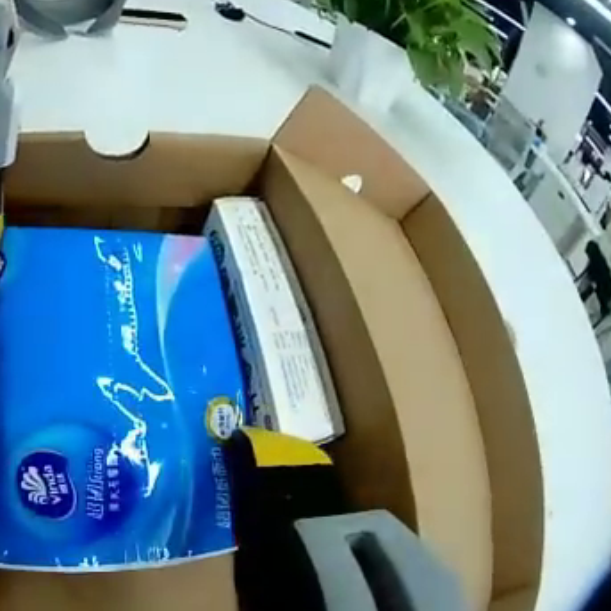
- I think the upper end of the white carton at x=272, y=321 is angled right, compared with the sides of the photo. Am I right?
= no
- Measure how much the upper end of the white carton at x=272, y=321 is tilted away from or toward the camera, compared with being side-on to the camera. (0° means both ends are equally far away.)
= away by 25 deg
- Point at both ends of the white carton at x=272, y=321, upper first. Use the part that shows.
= x=223, y=197 and x=308, y=448
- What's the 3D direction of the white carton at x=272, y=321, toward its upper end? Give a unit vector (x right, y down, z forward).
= [-0.37, -0.85, 0.38]
